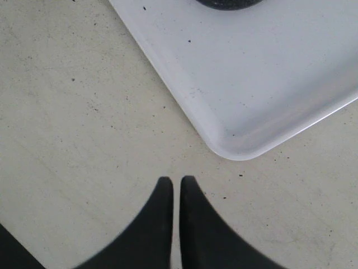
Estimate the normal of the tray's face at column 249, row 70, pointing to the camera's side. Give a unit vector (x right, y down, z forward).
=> [-0.17, 0.19, -0.97]
